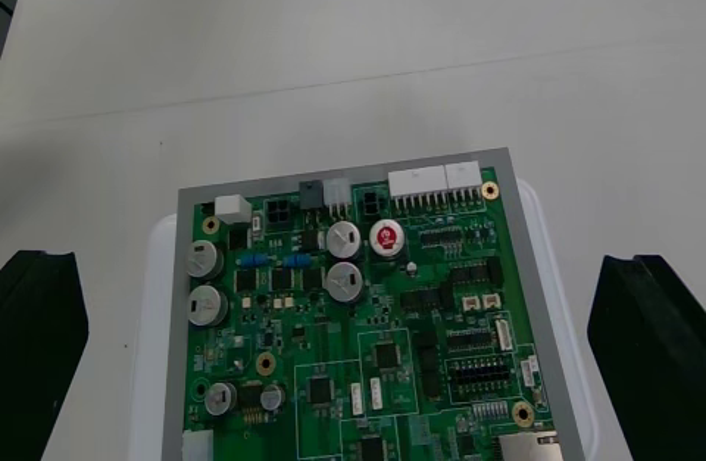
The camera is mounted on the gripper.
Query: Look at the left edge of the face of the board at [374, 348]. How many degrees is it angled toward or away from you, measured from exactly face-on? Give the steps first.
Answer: Normal (right, down, forward): x=-0.11, y=-0.14, z=-0.98
Result: 5° away
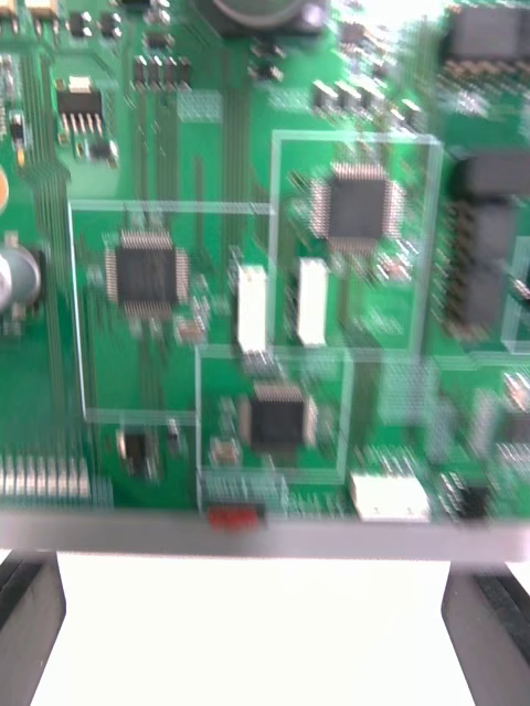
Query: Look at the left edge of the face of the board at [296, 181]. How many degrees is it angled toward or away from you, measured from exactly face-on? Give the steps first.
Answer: Normal (right, down, forward): x=0.00, y=0.23, z=-0.97
Result: 4° toward
